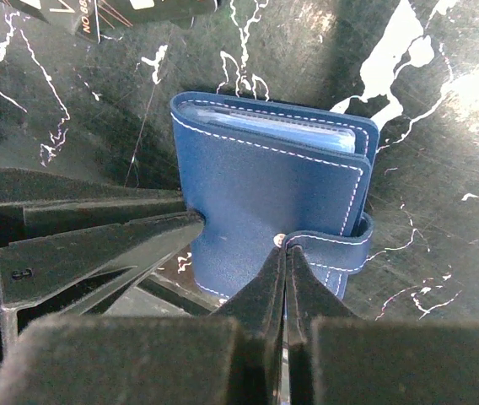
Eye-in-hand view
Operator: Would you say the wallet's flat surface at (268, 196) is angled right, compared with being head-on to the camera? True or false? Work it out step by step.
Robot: Normal (right, down, forward): x=-0.40, y=0.60, z=-0.69
Result: false
